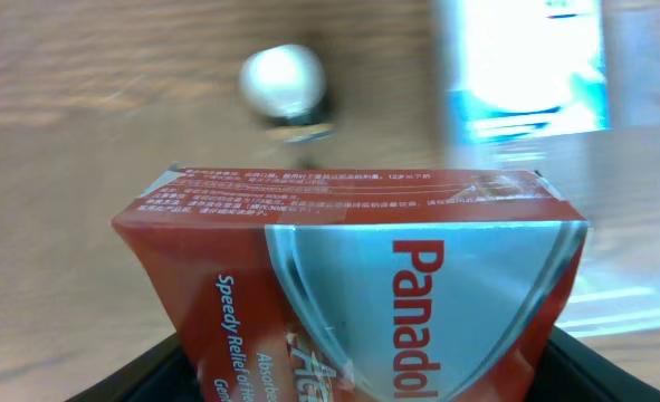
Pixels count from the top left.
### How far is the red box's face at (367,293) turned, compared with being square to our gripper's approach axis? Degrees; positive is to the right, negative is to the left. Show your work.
Normal (right, down, forward): [-0.08, 0.41, -0.91]
Fingers: [0.07, -0.44, 0.90]
Result: 0

